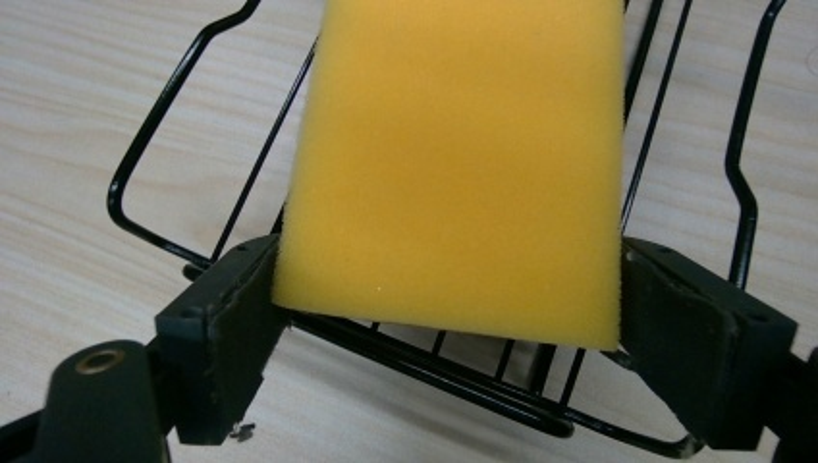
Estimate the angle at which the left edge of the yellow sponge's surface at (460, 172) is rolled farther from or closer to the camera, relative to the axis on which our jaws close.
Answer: farther by 3 degrees
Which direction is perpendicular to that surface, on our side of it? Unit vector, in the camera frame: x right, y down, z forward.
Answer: x=-0.05, y=-0.01, z=-1.00
